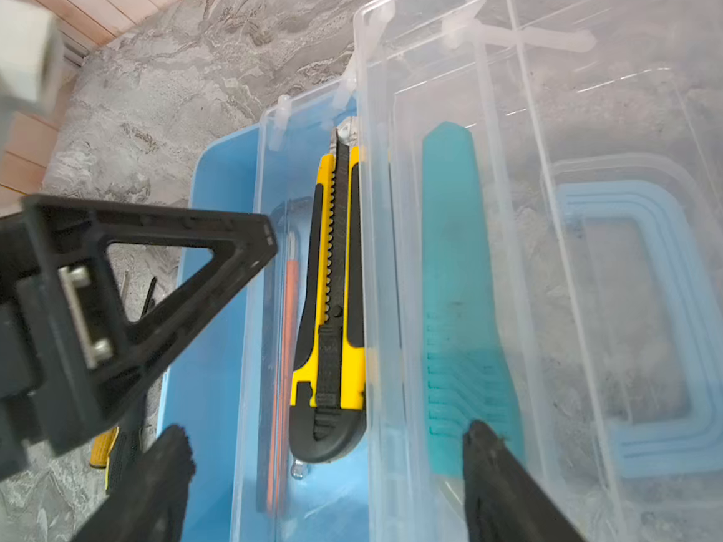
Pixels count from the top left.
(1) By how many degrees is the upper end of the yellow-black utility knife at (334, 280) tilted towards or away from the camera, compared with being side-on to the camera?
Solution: Away by 18 deg.
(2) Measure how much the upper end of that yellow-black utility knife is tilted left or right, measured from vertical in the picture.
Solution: Right by 2 deg.
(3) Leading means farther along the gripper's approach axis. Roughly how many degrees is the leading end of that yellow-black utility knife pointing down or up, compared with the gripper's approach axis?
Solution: Up by 39 deg.
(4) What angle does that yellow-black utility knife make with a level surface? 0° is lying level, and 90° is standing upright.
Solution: 2 deg.
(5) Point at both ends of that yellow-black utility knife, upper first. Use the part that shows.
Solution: (341, 116) and (327, 464)
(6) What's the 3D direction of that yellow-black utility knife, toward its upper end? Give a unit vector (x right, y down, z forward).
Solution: x=0.02, y=-0.96, z=0.29
